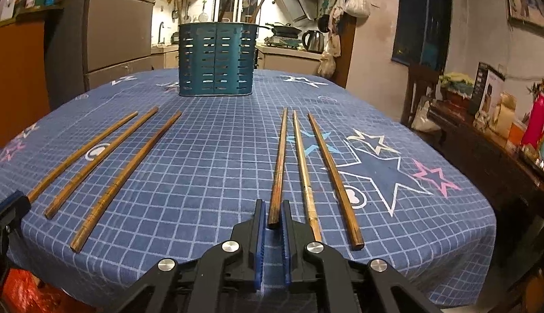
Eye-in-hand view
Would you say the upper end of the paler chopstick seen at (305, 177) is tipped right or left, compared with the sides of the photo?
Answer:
left
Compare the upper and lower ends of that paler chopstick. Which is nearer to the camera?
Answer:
lower
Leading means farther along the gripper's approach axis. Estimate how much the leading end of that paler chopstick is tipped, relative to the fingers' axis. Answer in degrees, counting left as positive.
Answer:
-3
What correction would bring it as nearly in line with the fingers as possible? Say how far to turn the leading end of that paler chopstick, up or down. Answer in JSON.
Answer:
{"turn": "down", "degrees": 14}
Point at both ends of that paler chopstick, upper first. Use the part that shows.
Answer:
(293, 111) and (314, 242)
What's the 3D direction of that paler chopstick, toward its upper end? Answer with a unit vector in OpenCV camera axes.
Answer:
(0.04, -0.50, 0.87)
